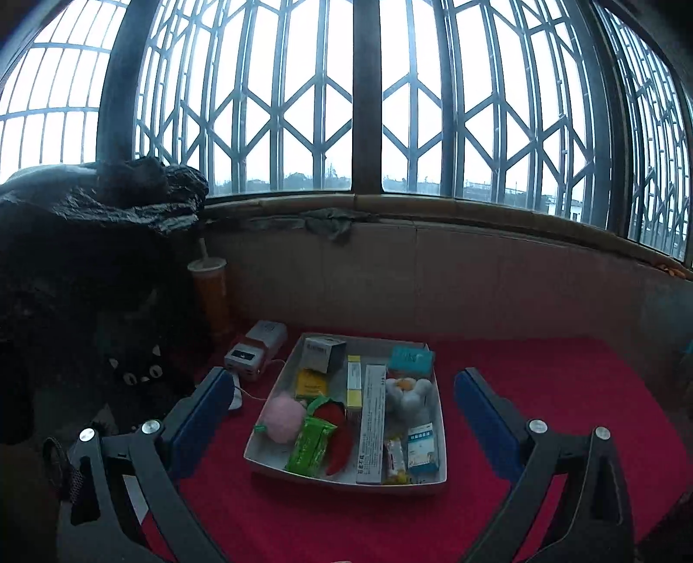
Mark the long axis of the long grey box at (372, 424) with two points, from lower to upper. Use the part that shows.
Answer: (367, 484) and (375, 364)
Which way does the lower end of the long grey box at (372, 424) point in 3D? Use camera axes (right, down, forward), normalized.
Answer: (-0.10, 0.60, -0.79)
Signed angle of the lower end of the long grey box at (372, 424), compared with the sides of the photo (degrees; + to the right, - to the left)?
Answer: -4
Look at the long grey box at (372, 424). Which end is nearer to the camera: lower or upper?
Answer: the lower end
